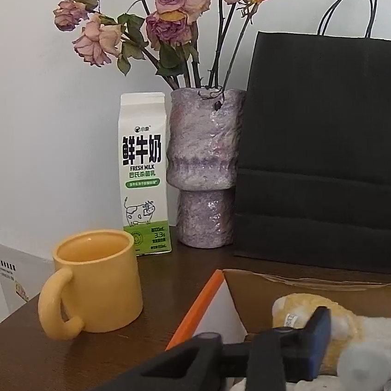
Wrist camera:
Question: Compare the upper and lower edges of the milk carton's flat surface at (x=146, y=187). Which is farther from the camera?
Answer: the lower edge

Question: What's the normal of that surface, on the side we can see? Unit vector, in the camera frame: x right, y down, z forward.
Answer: (0.20, 0.19, -0.96)

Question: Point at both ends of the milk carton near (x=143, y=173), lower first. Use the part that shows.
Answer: (x=151, y=254) and (x=144, y=92)

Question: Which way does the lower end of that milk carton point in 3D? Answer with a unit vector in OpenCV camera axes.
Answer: (0.06, 0.98, 0.19)

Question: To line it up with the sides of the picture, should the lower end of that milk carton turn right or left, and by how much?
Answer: turn it left by 3 degrees

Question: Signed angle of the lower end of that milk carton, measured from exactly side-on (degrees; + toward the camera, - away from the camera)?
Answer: -7

